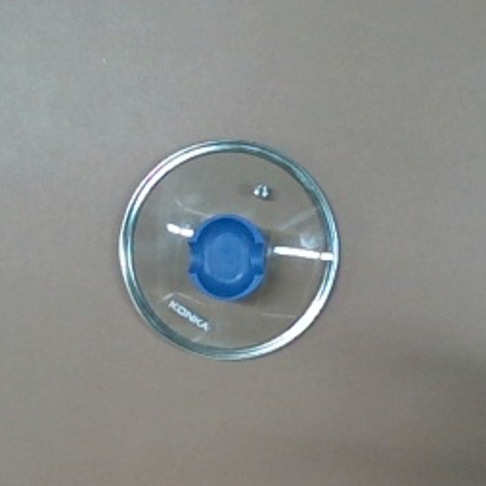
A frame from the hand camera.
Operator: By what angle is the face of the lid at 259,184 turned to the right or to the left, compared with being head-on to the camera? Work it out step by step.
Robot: Normal (right, down, forward): x=-0.02, y=0.04, z=-1.00
Result: 0°
